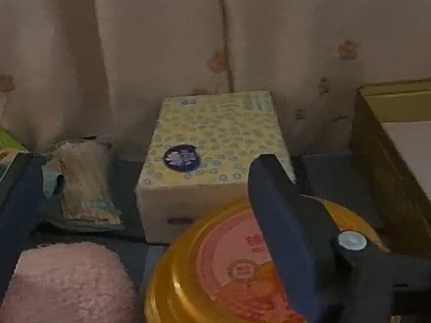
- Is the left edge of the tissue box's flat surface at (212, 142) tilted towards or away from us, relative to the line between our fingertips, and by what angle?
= 8° away.
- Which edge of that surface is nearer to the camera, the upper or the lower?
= Lower.
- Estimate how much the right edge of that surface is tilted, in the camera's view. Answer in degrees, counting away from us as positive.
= -7
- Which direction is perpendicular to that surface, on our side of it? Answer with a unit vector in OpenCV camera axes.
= [-0.06, -0.82, -0.57]
